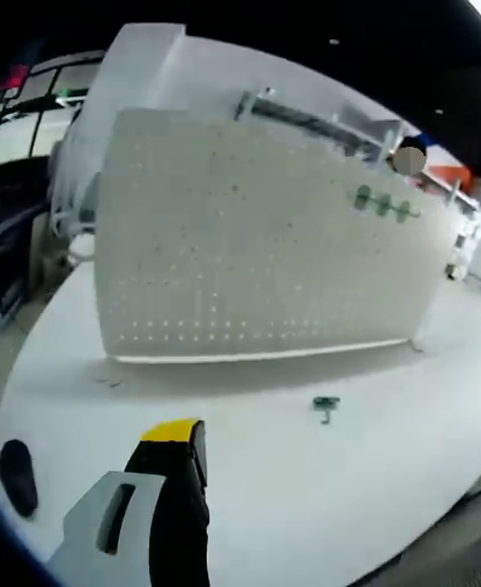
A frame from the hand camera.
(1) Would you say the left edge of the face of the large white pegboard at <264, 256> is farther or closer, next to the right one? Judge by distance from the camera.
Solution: Closer
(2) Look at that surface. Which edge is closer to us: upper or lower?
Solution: The upper edge
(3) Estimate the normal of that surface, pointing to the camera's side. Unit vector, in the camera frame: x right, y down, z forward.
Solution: (0.20, 0.43, -0.88)
